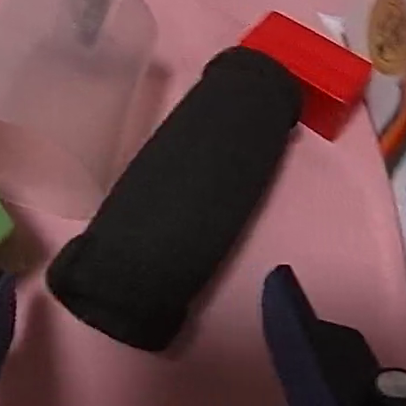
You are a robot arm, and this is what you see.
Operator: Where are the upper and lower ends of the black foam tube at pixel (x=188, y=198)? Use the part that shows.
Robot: (x=272, y=59) and (x=101, y=335)
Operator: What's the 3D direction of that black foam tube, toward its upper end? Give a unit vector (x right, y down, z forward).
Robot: (0.47, -0.78, 0.41)
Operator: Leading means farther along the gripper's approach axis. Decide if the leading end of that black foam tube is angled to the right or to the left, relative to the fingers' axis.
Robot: to the right
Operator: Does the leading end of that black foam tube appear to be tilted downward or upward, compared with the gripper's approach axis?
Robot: upward
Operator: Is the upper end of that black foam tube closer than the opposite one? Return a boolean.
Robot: false
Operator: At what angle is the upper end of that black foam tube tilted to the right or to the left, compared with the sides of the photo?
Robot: to the right by 32°
